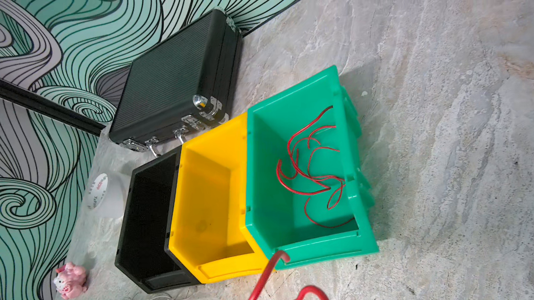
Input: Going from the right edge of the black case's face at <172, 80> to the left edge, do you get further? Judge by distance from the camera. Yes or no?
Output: Yes.
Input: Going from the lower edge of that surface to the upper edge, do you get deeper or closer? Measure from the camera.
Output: Deeper.
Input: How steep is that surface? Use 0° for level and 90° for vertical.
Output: 0°.
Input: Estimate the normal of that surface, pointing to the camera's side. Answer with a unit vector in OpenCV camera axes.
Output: (-0.63, -0.42, -0.66)
